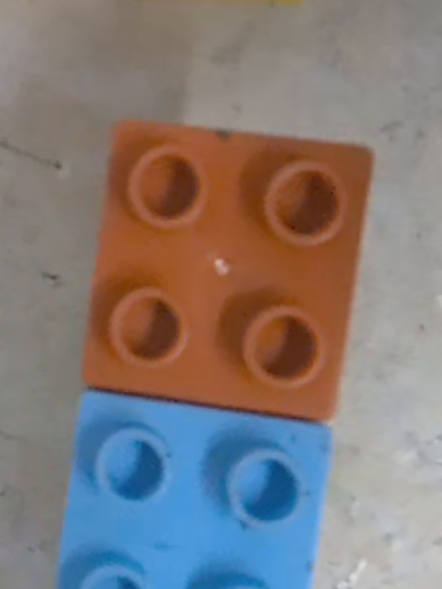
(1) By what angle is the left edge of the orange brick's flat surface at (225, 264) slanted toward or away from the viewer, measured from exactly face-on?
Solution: 7 degrees toward
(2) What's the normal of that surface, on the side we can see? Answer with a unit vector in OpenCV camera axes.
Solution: (0.12, 0.03, -0.99)
